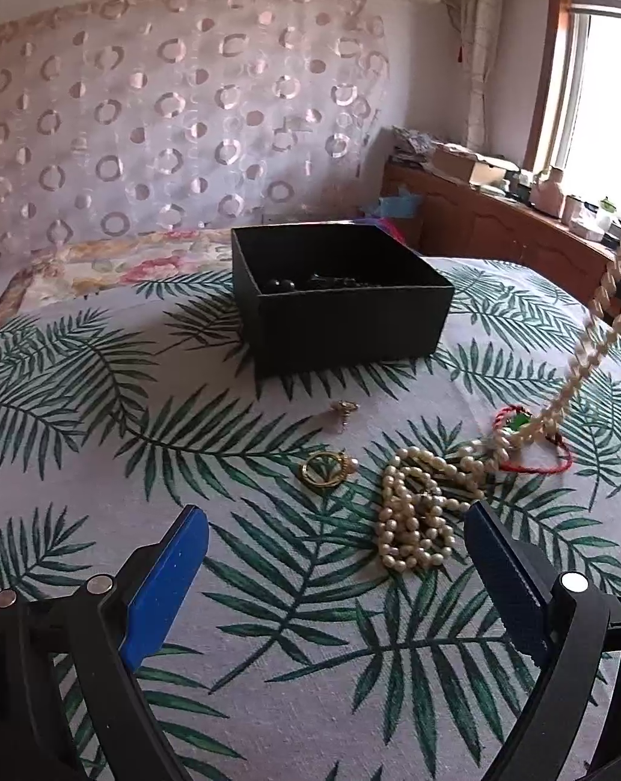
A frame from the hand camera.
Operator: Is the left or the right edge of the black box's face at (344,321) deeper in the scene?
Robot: right
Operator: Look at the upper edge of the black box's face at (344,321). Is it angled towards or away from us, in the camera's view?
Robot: towards
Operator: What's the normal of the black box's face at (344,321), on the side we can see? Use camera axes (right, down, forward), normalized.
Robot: [0.30, 0.66, -0.69]
